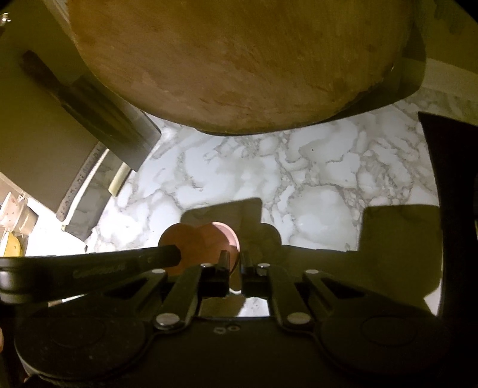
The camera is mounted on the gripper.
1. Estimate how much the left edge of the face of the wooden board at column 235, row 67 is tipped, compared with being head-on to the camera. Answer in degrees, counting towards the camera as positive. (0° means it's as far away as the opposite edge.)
-3
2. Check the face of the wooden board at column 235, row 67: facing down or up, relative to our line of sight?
down
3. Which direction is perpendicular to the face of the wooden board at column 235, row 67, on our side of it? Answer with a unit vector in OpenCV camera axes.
x=-0.04, y=0.86, z=-0.50
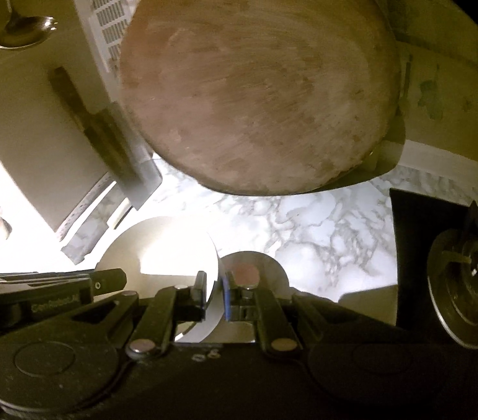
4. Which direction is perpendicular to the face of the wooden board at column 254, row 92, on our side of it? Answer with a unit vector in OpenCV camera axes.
x=-0.06, y=0.75, z=-0.66
